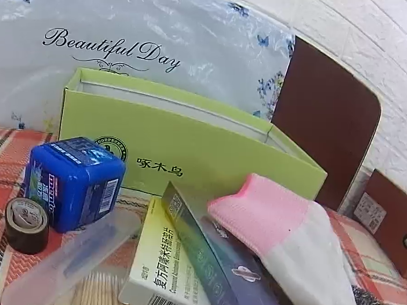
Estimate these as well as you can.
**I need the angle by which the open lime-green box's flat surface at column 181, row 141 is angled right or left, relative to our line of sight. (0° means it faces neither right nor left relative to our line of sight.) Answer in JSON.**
{"direction": "right", "degrees": 10}

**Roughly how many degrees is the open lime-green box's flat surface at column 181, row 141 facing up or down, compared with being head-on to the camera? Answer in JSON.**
{"direction": "down", "degrees": 21}

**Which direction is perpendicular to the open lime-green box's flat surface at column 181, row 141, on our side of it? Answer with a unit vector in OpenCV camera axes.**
x=0.20, y=0.39, z=-0.90

